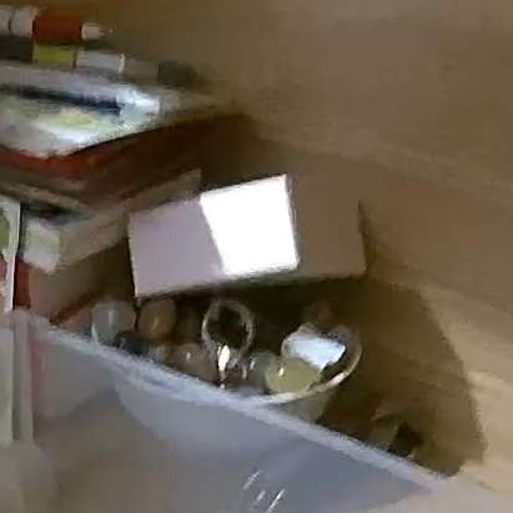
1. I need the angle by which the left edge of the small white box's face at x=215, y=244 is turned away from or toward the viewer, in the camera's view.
31 degrees away
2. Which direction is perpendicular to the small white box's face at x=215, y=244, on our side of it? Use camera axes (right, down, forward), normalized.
x=-0.47, y=0.02, z=-0.88
